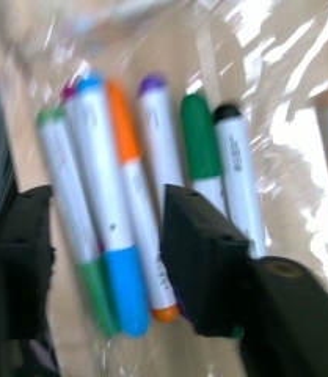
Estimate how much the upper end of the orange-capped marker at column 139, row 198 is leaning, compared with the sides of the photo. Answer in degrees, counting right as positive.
-12
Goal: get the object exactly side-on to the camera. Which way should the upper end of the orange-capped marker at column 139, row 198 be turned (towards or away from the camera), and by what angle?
Turn it 4 degrees away from the camera
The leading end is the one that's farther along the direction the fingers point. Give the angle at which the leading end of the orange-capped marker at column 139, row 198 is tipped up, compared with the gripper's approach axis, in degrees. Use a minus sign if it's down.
72
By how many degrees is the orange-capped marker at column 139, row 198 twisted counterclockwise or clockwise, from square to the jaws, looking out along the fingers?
13 degrees counterclockwise
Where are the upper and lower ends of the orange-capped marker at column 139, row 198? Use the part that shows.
column 113, row 79 and column 165, row 321
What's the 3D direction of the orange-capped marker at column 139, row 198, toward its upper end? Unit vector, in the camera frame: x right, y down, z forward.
(-0.20, -0.98, -0.05)
